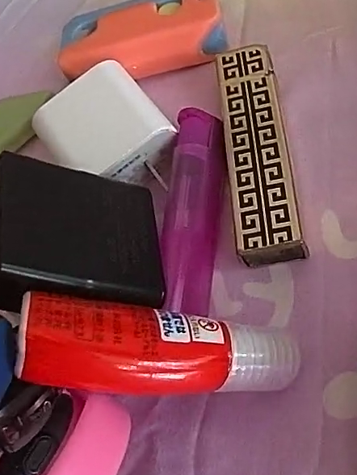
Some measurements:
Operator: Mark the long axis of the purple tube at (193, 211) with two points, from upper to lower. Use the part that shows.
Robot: (200, 108) and (185, 314)
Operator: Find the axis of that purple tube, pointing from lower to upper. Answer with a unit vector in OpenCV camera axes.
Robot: x=0.08, y=-0.93, z=0.35
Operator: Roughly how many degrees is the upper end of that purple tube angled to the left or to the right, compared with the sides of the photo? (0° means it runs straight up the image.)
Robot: to the right by 4 deg
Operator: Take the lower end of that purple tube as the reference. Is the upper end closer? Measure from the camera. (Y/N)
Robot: N
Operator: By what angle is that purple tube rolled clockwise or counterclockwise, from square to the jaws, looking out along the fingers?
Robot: clockwise by 5 deg
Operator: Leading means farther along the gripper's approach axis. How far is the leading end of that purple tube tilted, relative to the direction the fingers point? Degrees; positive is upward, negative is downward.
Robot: 48
